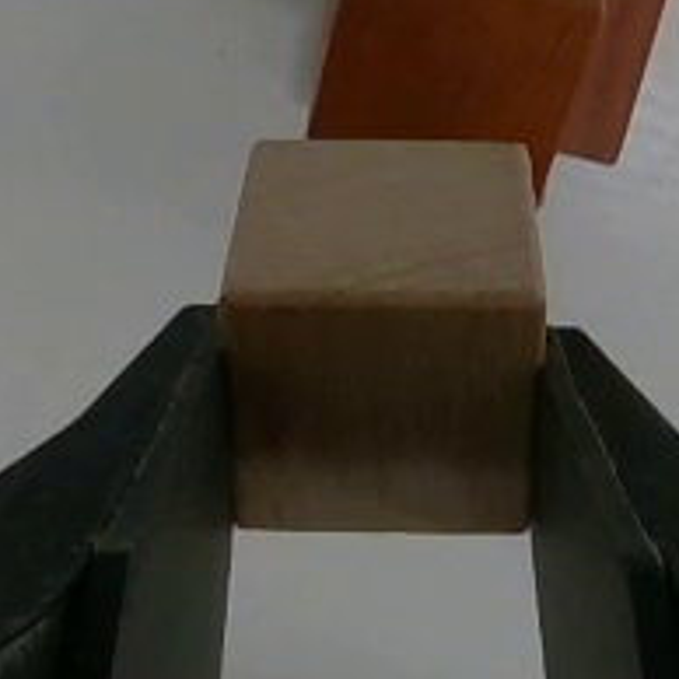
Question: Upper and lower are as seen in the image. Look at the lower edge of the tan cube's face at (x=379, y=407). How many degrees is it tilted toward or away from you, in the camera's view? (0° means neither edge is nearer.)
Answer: 37° away

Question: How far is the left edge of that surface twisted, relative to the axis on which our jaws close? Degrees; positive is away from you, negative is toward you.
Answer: 1

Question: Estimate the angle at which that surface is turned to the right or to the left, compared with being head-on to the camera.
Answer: 2° left

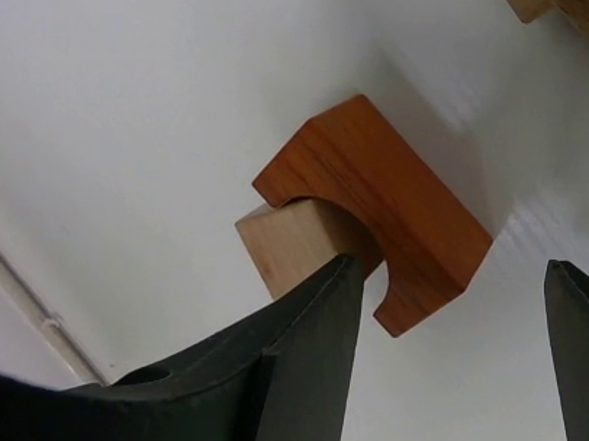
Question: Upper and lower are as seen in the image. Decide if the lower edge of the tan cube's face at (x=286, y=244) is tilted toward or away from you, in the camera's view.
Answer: Away

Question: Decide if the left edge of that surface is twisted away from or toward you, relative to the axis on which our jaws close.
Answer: Away

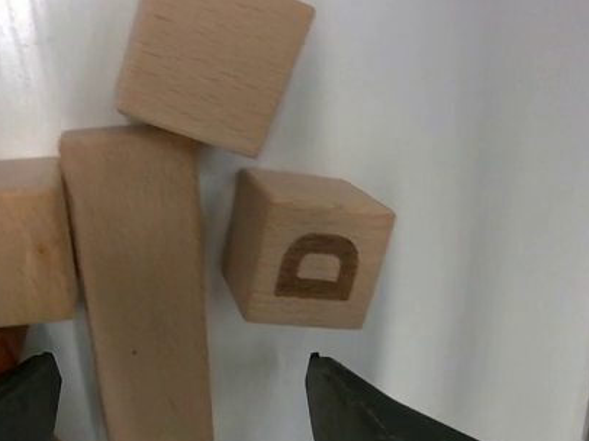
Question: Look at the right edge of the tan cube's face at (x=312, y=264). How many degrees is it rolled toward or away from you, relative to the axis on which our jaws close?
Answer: 8° away

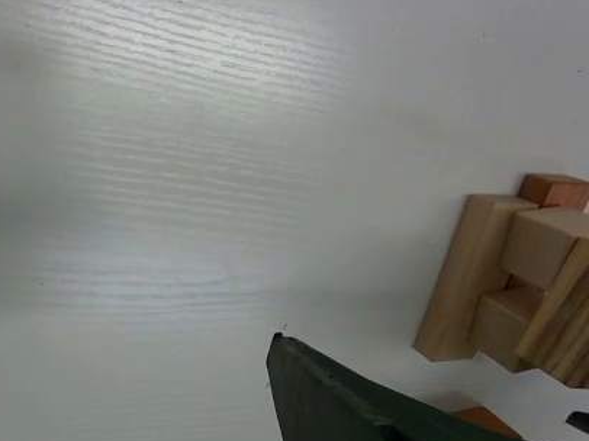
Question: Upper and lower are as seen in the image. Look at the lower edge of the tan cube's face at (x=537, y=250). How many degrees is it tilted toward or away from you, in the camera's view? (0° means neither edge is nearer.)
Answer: 7° away

